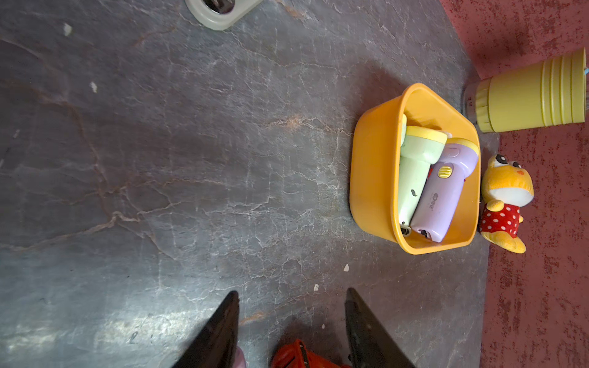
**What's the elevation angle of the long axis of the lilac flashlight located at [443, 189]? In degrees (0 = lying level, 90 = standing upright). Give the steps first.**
Ends: upper [465, 139]; lower [423, 236]
Axis, lower to upper (right, down, forward): (0.53, -0.82, 0.21)
Up: (0.57, 0.01, -0.82)
Result: 7 degrees

